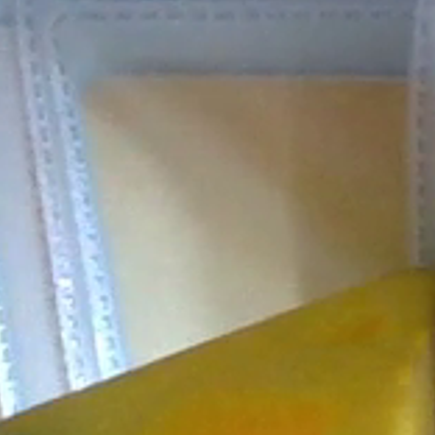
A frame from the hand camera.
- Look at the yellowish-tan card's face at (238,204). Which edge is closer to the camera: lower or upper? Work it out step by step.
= Normal (right, down, forward): [-0.36, 0.51, -0.78]
Result: upper
